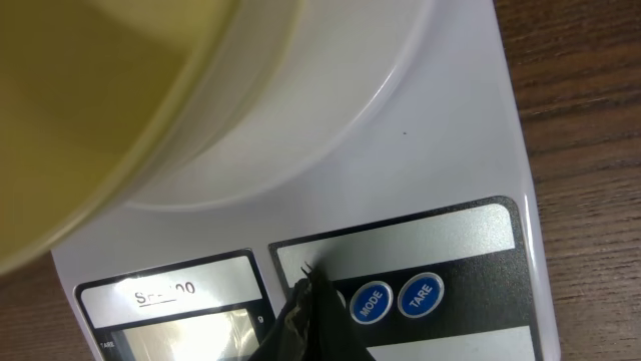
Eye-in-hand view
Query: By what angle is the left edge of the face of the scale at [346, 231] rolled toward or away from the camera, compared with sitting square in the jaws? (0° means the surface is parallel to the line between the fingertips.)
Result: away from the camera by 9 deg
